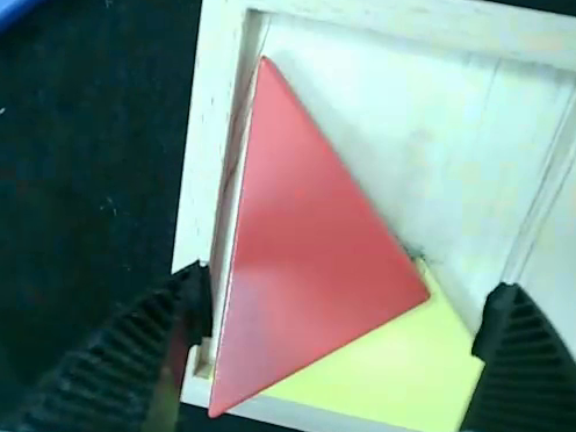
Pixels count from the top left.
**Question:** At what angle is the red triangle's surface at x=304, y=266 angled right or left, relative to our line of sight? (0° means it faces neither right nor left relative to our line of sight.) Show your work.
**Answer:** Normal (right, down, forward): (-0.07, 0.32, -0.94)
Result: Left by 3 deg

